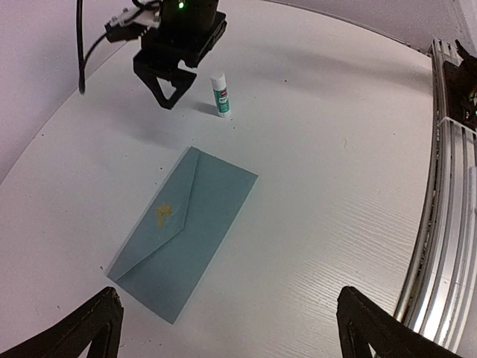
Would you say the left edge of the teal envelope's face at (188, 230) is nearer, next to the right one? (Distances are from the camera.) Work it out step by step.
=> Normal (right, down, forward): [-0.07, -0.44, -0.89]
Result: no
